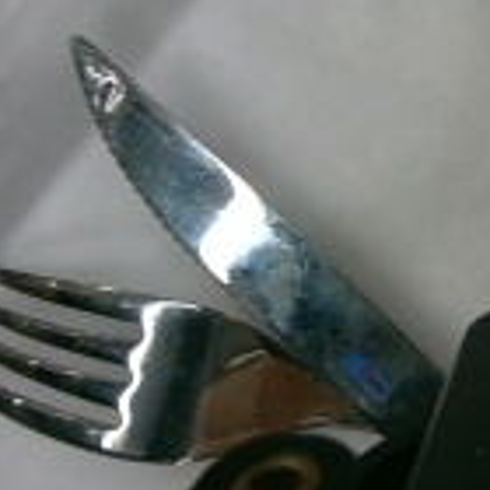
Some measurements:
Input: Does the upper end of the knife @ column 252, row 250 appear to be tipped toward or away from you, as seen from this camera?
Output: away
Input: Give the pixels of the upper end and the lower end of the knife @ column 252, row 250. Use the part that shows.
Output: column 59, row 50 and column 426, row 427
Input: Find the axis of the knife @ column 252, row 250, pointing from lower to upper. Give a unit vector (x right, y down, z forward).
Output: [-0.66, -0.72, 0.21]
